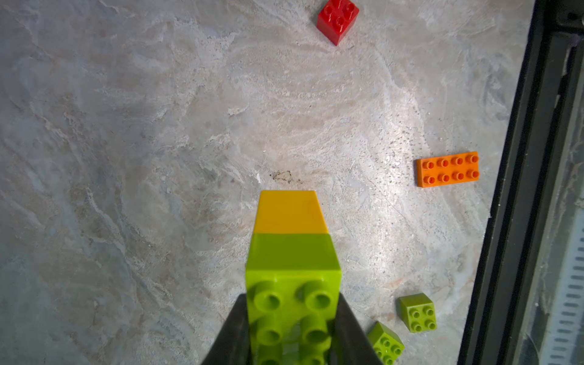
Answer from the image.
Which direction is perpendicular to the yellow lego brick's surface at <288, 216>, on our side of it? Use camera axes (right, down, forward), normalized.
[0.00, -0.92, -0.39]
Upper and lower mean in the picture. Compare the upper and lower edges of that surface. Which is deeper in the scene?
The upper edge
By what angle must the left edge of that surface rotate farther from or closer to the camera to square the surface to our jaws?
0°
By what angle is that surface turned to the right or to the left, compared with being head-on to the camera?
0°
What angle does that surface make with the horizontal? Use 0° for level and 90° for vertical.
72°
